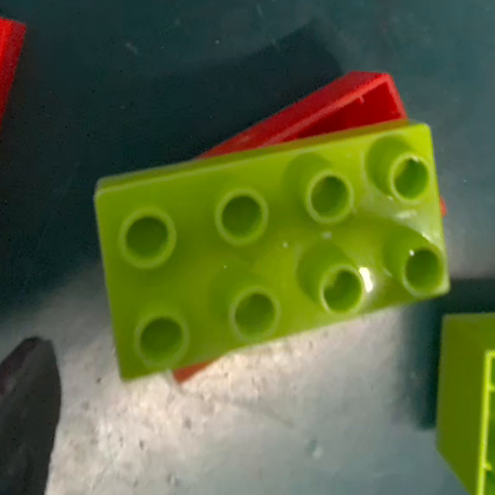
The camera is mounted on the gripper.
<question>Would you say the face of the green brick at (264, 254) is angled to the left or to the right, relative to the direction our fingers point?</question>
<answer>Right</answer>
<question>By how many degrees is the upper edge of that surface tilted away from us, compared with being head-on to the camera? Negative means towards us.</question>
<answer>-17</answer>
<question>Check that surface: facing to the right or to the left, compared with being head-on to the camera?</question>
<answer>Right</answer>
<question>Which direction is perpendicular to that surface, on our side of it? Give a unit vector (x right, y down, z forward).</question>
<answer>x=0.15, y=0.28, z=-0.95</answer>
